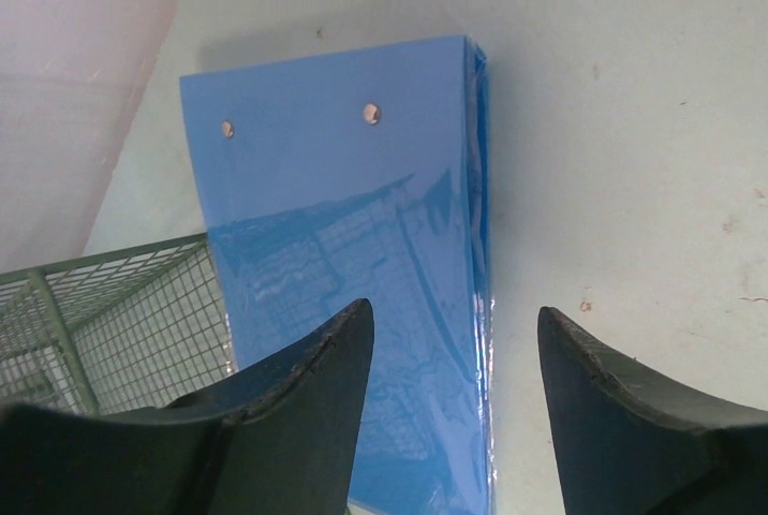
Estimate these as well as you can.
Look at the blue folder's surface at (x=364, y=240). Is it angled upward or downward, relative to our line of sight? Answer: Down.
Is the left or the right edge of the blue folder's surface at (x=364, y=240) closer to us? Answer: Right.
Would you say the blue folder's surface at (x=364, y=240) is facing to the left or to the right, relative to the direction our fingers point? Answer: Left.
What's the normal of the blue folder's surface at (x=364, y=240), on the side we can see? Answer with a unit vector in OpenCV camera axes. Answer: (-0.59, 0.30, -0.75)
